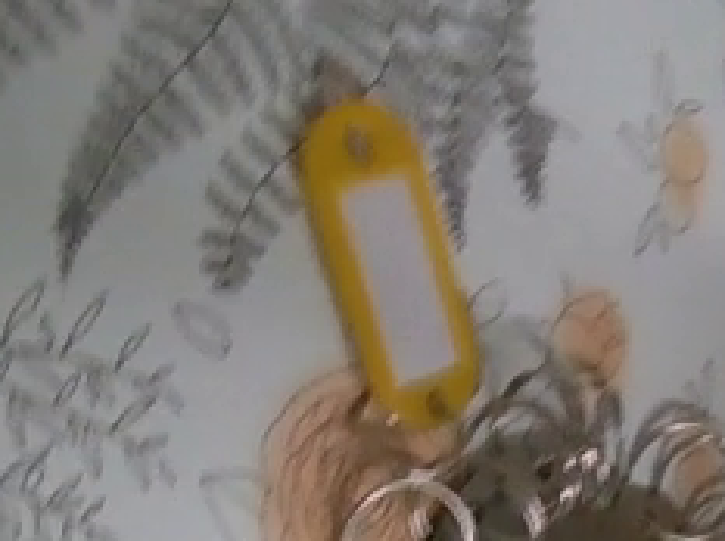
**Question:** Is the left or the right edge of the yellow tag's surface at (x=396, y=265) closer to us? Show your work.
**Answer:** Normal (right, down, forward): (0.57, -0.13, -0.81)
Result: The left edge.

